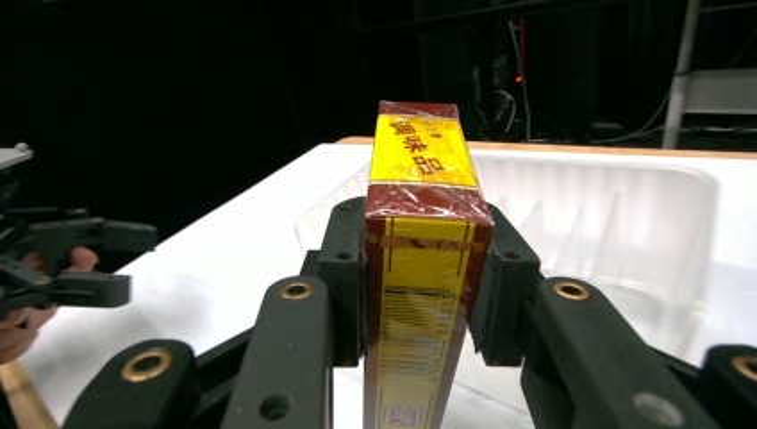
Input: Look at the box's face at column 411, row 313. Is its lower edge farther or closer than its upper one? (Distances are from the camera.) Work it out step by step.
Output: Normal (right, down, forward): (-0.02, 0.53, -0.85)
Result: farther
